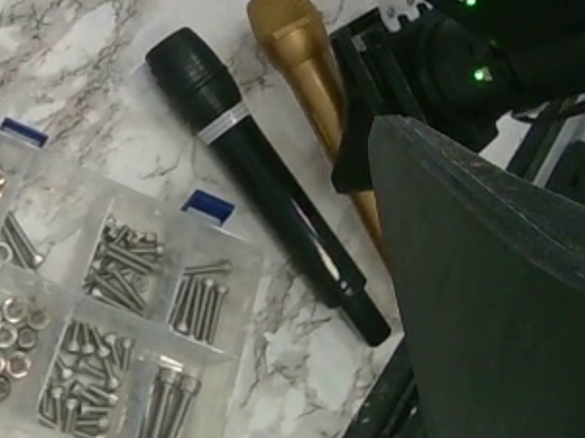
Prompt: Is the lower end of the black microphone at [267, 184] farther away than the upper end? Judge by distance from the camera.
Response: yes

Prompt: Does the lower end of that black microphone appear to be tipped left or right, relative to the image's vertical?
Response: right

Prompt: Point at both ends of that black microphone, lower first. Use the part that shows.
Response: [381, 342] and [163, 39]

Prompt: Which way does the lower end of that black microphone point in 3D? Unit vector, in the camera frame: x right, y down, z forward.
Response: (0.57, 0.79, 0.22)

